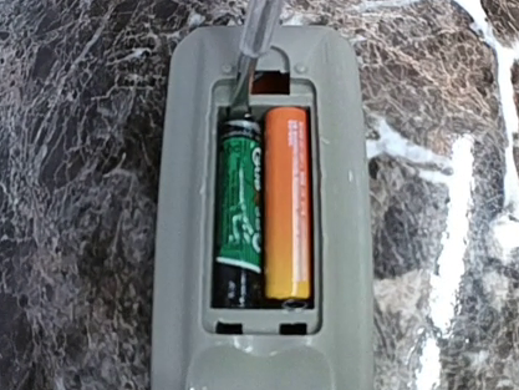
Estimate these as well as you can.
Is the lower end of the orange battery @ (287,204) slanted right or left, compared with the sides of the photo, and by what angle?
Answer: Right by 1 degree
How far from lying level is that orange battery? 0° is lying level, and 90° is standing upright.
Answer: 2 degrees
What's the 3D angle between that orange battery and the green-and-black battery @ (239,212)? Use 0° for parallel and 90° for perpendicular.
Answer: 1 degree
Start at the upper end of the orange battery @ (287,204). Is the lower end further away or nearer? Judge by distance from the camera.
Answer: Nearer
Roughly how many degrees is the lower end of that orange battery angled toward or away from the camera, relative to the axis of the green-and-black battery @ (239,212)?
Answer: 0 degrees
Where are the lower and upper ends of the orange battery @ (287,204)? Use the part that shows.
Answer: (288,300) and (285,107)
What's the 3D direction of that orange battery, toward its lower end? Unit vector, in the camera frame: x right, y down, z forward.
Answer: [0.00, 0.96, -0.28]
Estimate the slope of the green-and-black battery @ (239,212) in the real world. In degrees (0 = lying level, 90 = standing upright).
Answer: 2 degrees
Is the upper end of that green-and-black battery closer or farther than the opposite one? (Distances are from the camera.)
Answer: Farther
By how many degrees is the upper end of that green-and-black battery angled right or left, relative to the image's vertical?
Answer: 0 degrees
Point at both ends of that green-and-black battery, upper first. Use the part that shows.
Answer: (239,116) and (238,308)
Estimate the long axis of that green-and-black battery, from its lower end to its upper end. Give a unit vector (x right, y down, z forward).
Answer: [-0.01, -0.96, 0.28]
